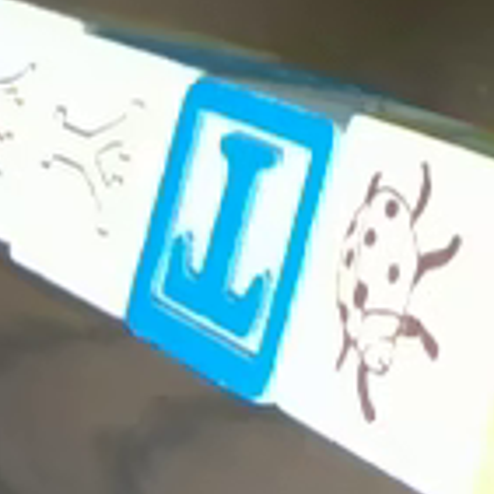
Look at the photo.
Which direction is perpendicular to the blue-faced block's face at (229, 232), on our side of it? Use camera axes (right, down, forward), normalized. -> (-0.83, -0.06, -0.56)
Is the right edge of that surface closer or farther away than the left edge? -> Closer.
